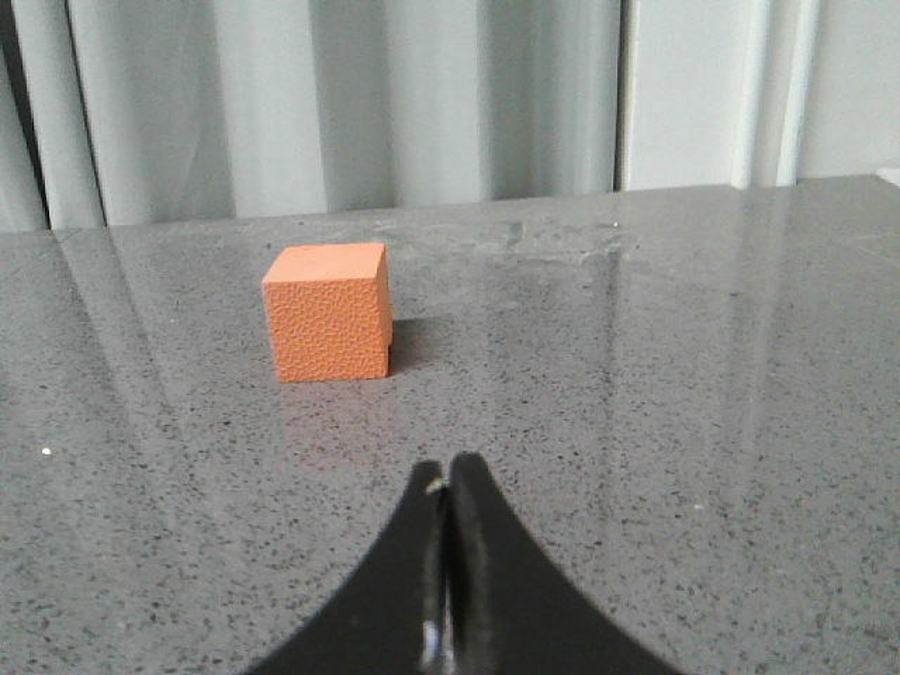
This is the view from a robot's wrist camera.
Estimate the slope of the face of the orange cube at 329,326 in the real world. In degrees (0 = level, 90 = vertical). 89 degrees.
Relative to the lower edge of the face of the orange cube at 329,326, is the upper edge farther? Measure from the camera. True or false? False.
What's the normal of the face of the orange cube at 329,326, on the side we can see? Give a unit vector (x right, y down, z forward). x=0.01, y=0.44, z=-0.90
